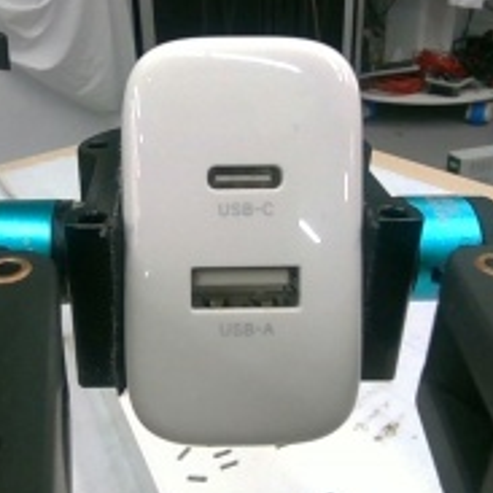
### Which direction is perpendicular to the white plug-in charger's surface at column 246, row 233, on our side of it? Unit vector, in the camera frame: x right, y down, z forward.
x=0.11, y=0.09, z=-0.99

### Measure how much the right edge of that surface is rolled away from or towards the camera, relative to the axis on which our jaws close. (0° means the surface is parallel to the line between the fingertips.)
1 degree towards

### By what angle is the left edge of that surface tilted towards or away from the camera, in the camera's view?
6 degrees towards

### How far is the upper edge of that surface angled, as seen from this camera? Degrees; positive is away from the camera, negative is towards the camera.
-4

